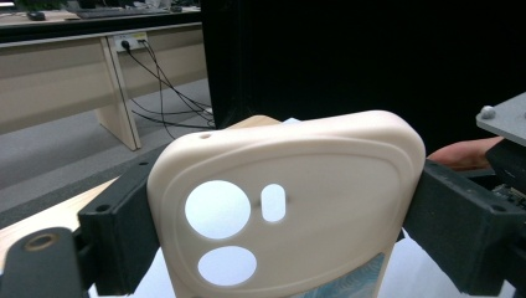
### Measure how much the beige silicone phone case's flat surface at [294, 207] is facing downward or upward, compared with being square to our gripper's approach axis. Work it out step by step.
Normal (right, down, forward): (0.11, 0.39, -0.92)
Fingers: (0.00, -0.30, 0.95)
Result: down by 5 deg

